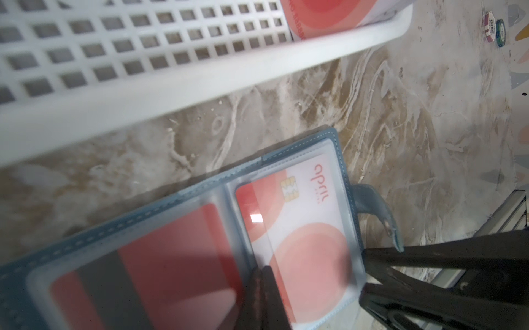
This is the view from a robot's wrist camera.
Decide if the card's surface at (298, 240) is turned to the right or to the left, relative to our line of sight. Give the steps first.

Normal (right, down, forward): x=0.45, y=-0.03, z=-0.89
Result: to the right

